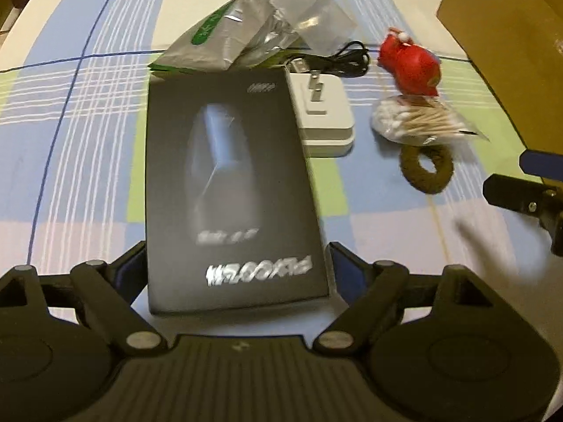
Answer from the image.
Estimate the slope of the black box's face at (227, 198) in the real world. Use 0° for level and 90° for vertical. 3 deg
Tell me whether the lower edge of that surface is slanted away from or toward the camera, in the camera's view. Toward
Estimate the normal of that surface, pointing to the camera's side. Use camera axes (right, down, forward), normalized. [0.13, -0.32, -0.94]
